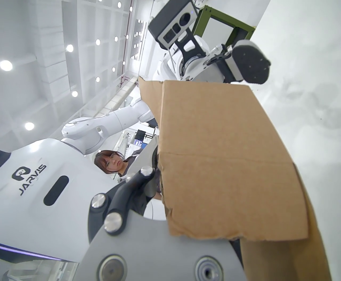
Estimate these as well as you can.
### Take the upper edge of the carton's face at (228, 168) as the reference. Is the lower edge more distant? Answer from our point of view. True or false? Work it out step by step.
Normal (right, down, forward): x=0.02, y=-0.54, z=-0.84
Result: false

